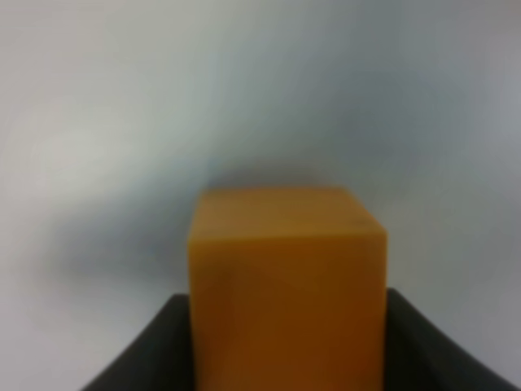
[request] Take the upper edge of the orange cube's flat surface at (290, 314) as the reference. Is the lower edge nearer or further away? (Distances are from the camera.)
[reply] Further away
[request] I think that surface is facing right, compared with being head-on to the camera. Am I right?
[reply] Yes
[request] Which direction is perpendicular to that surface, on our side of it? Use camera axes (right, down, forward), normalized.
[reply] x=0.11, y=0.19, z=-0.98
